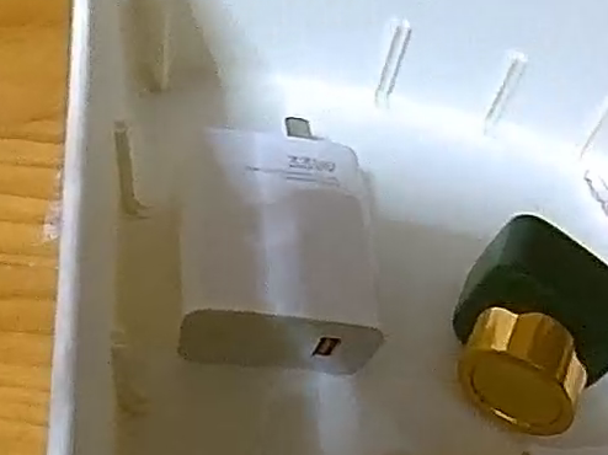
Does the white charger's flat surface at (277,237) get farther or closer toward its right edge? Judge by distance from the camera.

farther

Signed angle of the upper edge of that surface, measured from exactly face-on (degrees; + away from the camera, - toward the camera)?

36

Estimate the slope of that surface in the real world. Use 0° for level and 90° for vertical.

0°

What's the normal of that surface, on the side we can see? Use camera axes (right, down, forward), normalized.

[0.22, -0.59, -0.78]

